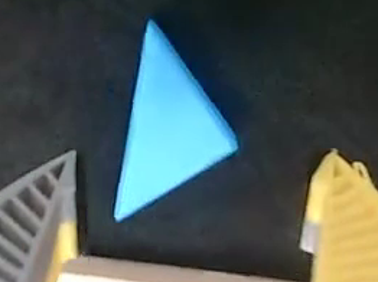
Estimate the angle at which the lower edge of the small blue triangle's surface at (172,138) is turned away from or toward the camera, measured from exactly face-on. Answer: away from the camera by 25°
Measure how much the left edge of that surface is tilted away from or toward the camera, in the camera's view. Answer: away from the camera by 2°
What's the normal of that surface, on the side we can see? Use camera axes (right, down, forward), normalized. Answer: [-0.01, 0.43, -0.90]
